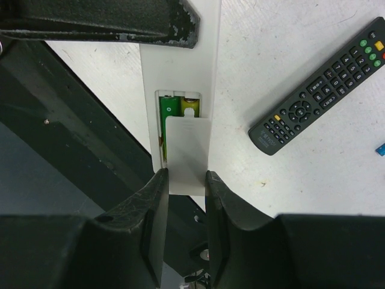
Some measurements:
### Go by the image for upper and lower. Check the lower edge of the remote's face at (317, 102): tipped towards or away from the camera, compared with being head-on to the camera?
Away from the camera.

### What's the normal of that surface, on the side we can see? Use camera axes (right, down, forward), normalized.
[-0.02, 0.41, -0.91]

